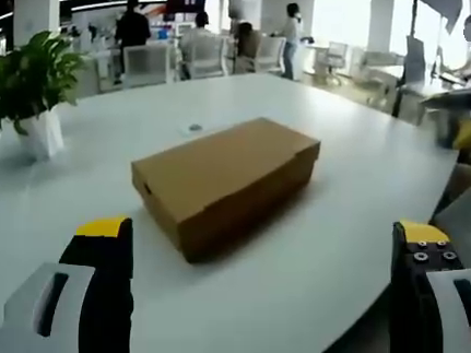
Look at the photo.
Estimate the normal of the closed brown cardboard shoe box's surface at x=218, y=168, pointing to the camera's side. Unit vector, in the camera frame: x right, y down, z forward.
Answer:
(0.01, -0.79, -0.62)
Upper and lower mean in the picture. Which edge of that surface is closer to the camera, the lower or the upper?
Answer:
lower
